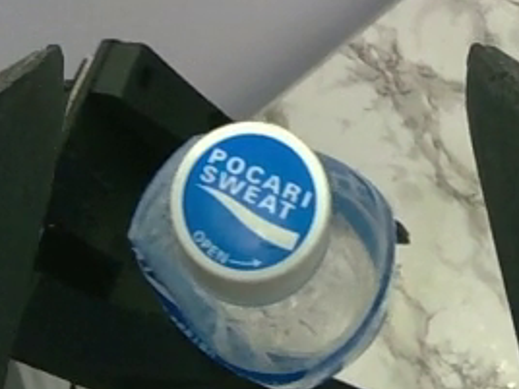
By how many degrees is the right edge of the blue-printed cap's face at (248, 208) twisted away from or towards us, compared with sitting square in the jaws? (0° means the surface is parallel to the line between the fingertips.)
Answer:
4° away
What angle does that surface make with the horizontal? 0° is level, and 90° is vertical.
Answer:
33°
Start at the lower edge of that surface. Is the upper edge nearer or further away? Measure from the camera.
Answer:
Further away
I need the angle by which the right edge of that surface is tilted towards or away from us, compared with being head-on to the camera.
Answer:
0°
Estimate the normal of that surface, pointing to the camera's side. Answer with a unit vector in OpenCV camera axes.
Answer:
[0.02, -0.17, -0.99]
